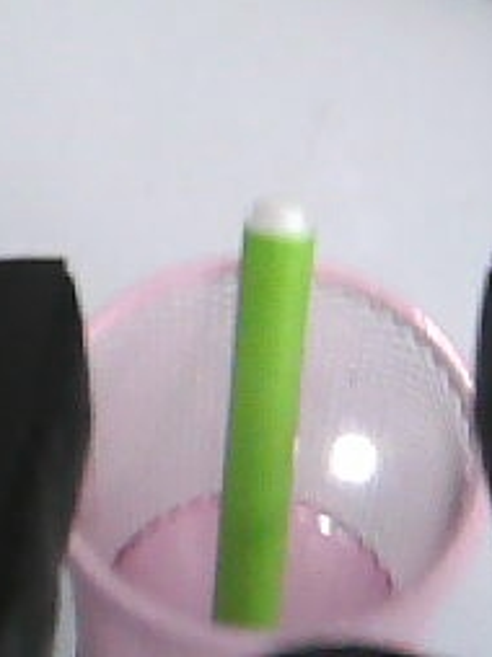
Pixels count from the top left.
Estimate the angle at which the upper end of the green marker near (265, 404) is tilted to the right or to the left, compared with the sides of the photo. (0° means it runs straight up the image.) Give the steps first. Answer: Ends: upper (283, 203); lower (245, 627)
Result: 5° to the right
